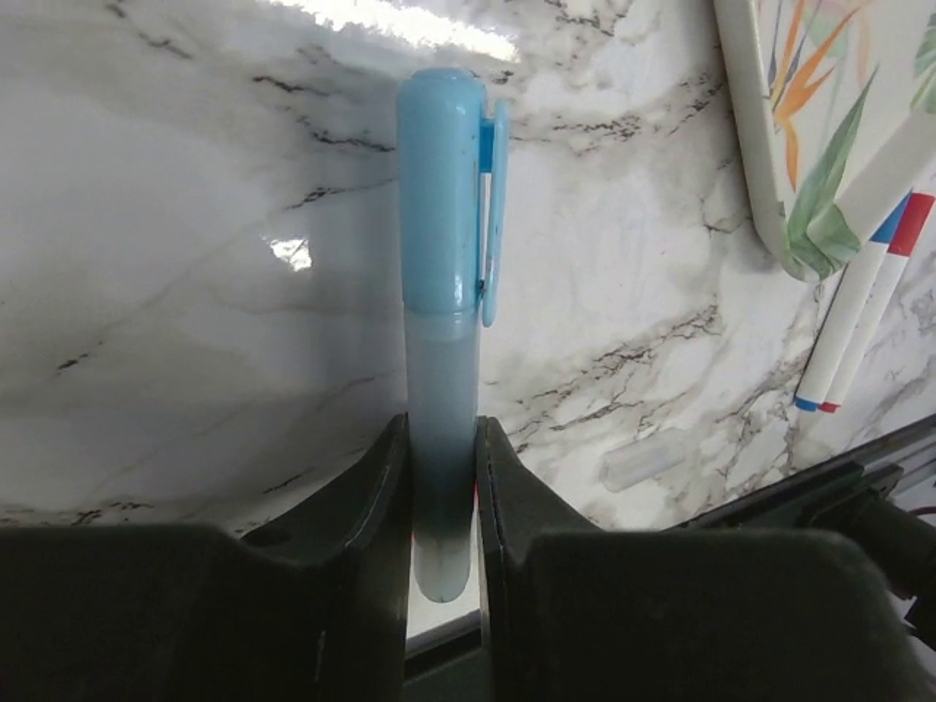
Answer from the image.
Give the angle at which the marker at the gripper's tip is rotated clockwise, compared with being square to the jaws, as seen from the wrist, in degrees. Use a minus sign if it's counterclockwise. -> 3
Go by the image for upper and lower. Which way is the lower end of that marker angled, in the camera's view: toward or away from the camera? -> away from the camera
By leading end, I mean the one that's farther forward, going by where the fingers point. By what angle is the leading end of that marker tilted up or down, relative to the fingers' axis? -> 68° up
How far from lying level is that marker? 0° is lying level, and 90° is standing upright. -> 0°
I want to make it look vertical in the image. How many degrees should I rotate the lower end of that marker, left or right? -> turn it 2° right
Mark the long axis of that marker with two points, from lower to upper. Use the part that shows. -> x=438, y=601 and x=456, y=69
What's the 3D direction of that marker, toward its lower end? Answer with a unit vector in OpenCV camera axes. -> x=-0.05, y=0.89, z=0.46
